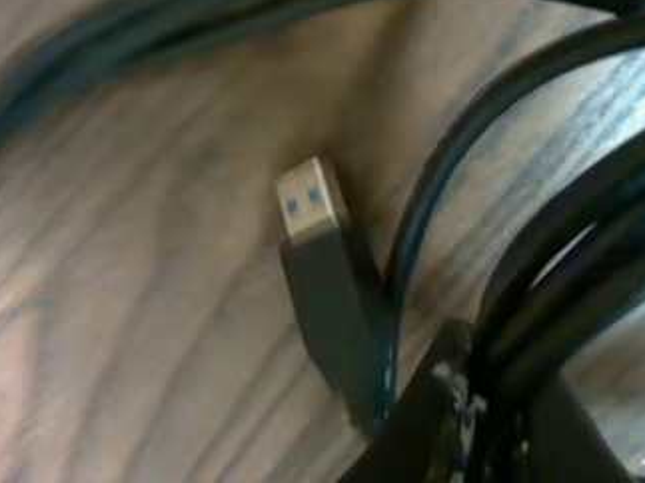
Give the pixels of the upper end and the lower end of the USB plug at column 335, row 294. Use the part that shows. column 297, row 163 and column 377, row 433
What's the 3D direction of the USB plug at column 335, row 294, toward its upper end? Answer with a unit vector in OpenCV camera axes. x=-0.29, y=-0.92, z=-0.25
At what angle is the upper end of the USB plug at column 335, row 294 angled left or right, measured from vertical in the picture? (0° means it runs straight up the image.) Left by 17°.
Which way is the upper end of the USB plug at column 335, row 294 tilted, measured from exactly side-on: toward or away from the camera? Toward the camera.
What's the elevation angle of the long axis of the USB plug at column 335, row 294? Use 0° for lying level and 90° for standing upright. 10°.
